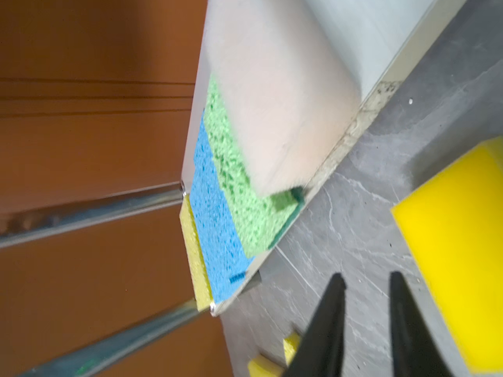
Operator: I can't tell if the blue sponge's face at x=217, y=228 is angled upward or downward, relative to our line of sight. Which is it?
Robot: Down
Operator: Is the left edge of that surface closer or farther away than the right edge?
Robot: Farther away
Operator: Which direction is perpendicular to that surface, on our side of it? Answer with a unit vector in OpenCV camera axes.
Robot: [-0.92, 0.21, -0.32]
